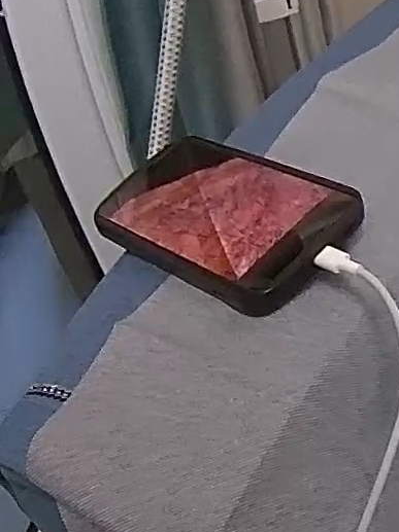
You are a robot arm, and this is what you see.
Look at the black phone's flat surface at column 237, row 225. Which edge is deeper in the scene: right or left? the left edge
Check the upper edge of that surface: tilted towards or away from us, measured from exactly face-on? away from us
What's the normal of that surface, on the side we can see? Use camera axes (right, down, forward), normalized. x=-0.36, y=-0.73, z=-0.58
